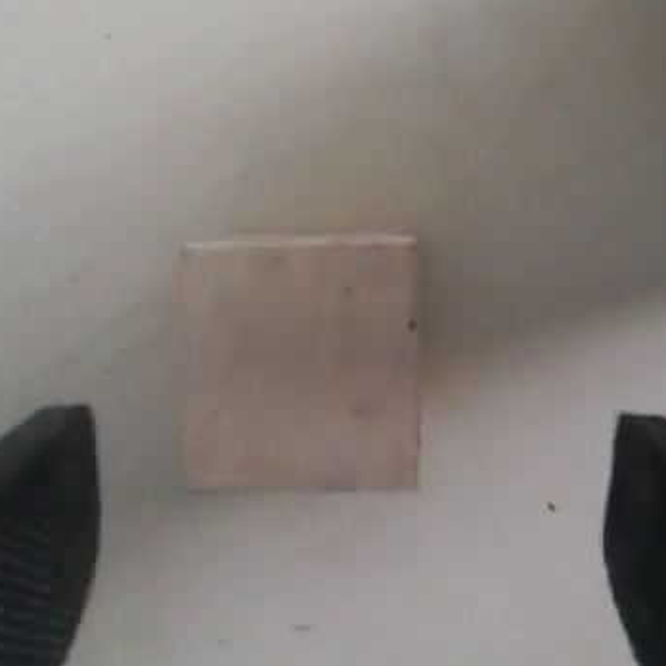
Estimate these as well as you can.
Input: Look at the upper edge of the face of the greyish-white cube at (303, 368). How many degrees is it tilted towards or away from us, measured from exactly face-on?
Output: Towards by 11°.
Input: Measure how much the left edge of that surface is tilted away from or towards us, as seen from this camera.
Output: Away by 7°.
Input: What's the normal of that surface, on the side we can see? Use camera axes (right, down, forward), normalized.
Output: x=-0.08, y=0.15, z=-0.98
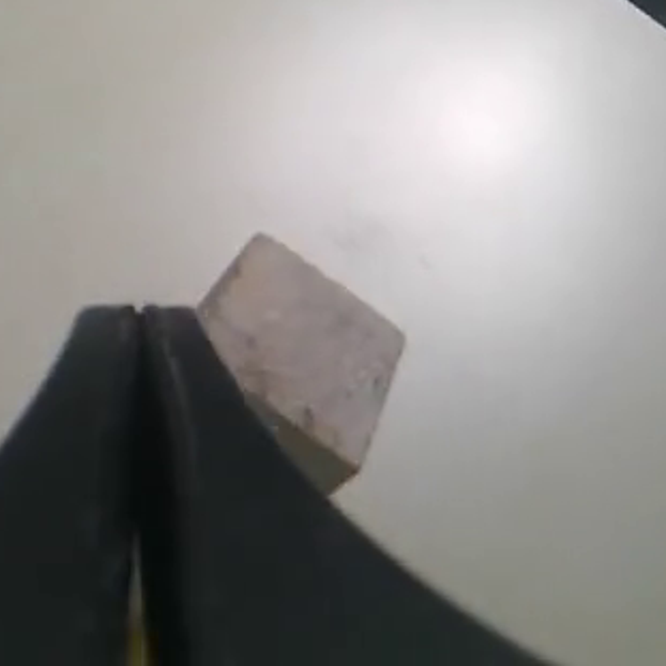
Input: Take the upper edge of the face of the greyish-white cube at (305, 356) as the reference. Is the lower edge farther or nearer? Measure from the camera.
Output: Nearer.
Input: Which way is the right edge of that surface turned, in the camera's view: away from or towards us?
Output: Away.
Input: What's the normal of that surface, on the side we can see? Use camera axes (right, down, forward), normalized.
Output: x=0.50, y=-0.51, z=-0.70
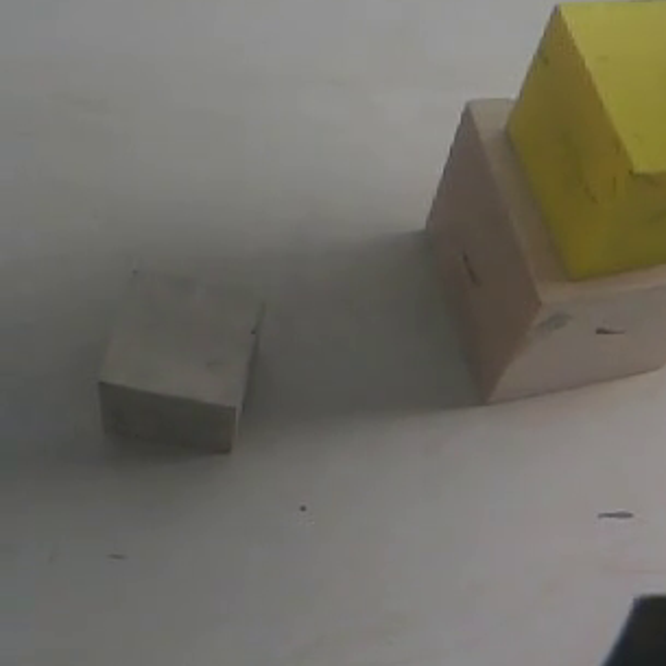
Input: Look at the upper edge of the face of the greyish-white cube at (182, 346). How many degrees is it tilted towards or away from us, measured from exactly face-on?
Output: Away by 26°.
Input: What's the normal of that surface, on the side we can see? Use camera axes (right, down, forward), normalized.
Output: x=0.11, y=-0.46, z=-0.88
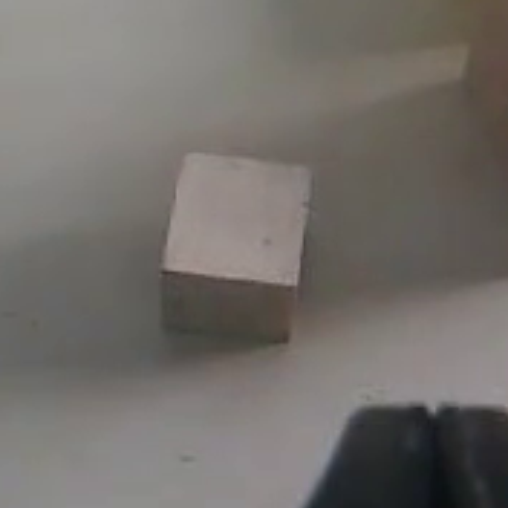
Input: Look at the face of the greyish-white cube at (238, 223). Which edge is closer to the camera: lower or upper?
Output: Lower.
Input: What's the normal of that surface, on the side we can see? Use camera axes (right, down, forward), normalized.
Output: x=0.02, y=-0.46, z=-0.89
